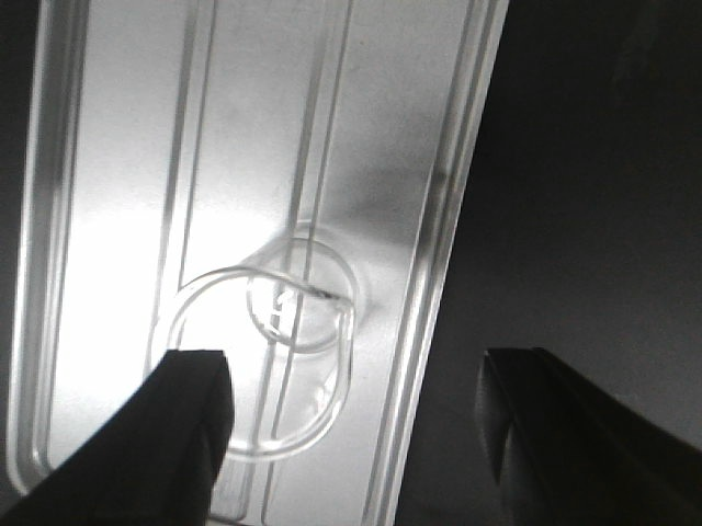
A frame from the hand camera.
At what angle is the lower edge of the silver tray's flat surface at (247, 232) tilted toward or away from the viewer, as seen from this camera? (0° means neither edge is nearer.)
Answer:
6 deg away
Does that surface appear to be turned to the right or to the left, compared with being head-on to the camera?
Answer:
left
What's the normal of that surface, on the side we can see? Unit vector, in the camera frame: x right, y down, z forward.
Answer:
[-0.13, 0.15, -0.98]
